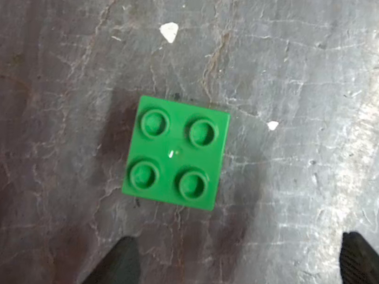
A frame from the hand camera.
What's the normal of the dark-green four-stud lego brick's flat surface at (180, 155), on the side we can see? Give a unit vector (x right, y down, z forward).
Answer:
x=-0.11, y=0.12, z=-0.99
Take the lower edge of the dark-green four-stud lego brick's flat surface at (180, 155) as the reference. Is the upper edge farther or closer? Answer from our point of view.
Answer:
closer
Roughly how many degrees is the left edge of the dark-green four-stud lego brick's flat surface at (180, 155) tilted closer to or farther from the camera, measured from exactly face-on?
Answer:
8 degrees farther
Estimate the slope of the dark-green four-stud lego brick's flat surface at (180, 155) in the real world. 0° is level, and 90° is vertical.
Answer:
1 degree
